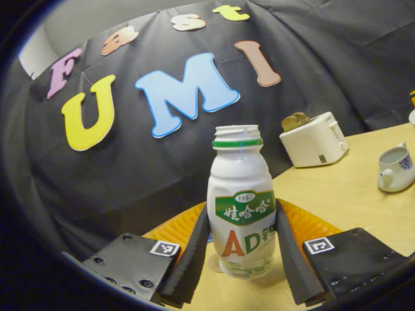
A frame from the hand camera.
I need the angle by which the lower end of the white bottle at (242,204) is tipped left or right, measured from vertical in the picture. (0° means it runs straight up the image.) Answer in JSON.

{"direction": "right", "degrees": 4}

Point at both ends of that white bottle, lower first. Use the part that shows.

(247,278) and (237,125)

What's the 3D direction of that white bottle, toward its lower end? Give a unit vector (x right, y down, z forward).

x=0.04, y=1.00, z=0.00

